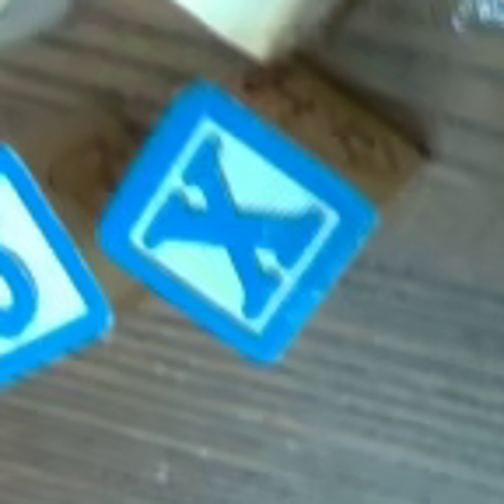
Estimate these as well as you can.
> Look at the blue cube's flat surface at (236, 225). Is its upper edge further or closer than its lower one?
Closer
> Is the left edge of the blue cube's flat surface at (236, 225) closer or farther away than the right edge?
Farther away
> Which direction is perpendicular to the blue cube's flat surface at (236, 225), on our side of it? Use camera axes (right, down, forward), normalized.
[-0.34, 0.30, -0.89]
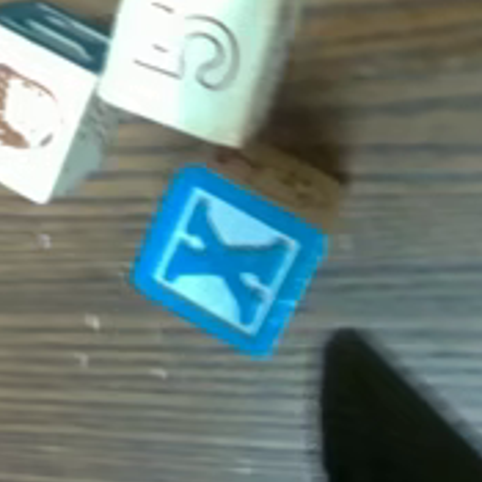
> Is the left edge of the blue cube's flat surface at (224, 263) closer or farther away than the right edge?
Farther away
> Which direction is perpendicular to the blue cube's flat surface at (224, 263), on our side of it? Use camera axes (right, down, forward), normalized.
[-0.26, 0.31, -0.91]
